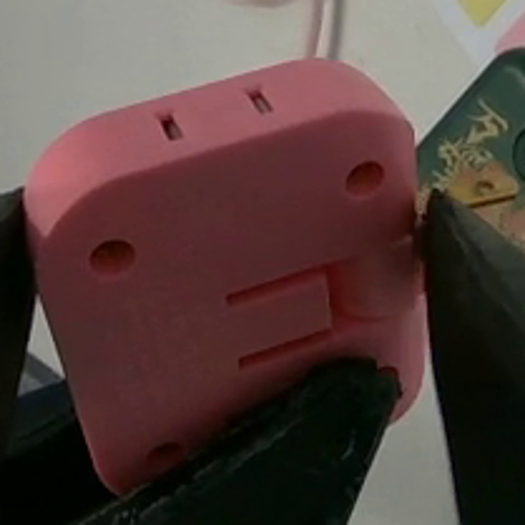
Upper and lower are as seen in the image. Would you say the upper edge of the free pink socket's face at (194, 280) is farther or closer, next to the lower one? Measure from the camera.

Closer

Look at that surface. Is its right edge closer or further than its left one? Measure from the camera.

Further

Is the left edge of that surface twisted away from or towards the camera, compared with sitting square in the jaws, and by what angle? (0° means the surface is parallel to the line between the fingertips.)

Towards the camera by 18 degrees

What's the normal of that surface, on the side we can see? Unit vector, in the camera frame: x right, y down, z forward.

(0.30, 0.60, -0.74)

